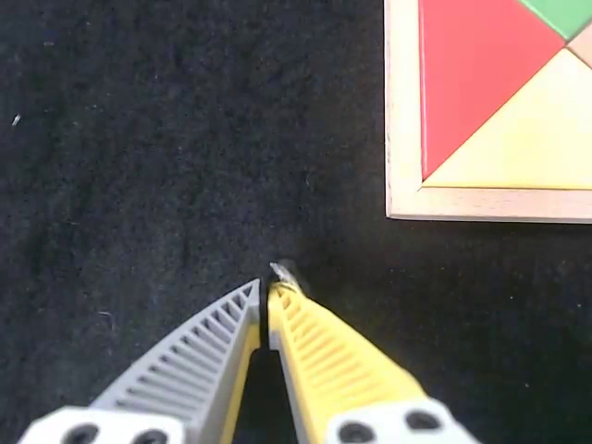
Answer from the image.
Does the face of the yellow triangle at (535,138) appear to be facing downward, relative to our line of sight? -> no
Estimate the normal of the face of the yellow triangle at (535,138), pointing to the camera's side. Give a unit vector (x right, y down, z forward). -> [-0.01, -0.10, -1.00]
